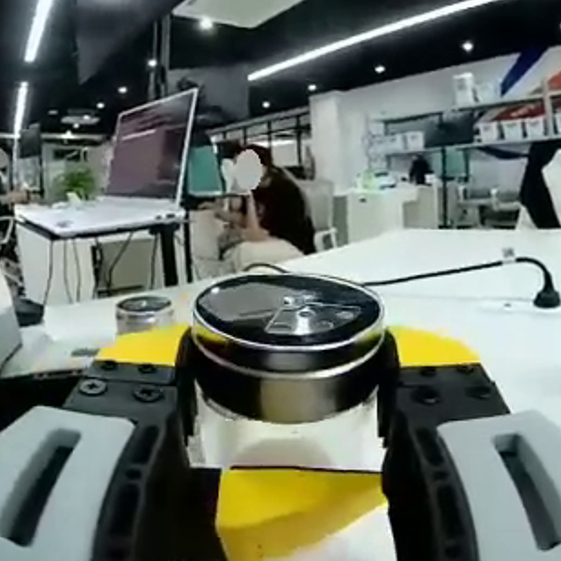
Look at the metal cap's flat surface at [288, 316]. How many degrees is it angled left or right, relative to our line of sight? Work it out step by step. Normal (right, down, forward): (0.01, -0.91, -0.40)
Result: right by 2°
